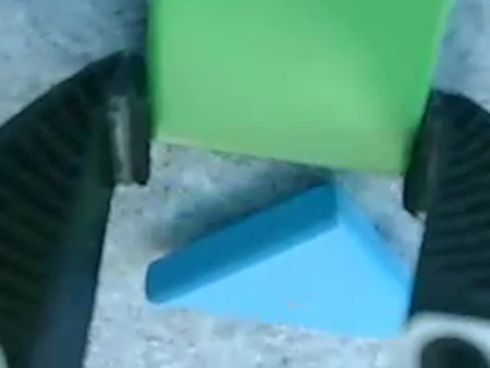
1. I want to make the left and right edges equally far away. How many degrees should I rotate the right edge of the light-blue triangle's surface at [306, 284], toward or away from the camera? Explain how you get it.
Normal (right, down, forward): (-0.09, 0.79, -0.60)
Result: turn it 5° away from the camera
